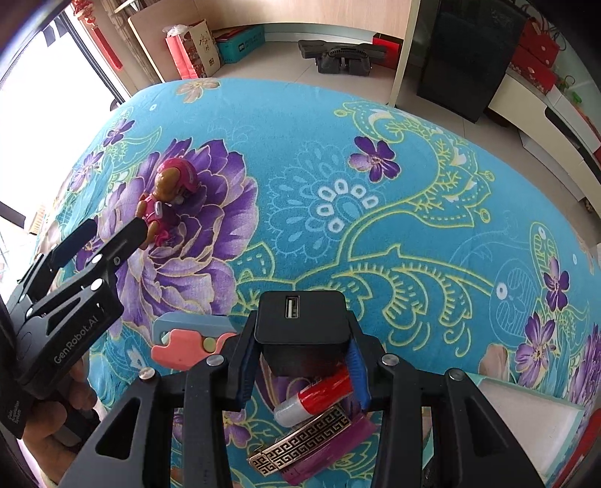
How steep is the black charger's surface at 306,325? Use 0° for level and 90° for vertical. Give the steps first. Normal (right, down, forward): x=0.05, y=-0.82, z=-0.58
Up: x=-0.10, y=-0.28, z=-0.95
Result: 39 degrees
